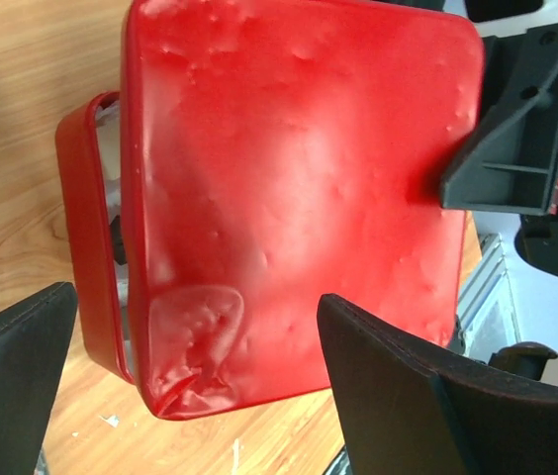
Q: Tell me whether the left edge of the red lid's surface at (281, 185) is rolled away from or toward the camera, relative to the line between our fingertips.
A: Toward
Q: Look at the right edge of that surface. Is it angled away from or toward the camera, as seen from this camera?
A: Away
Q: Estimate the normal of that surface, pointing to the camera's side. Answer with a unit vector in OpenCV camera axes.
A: [0.52, 0.13, -0.84]
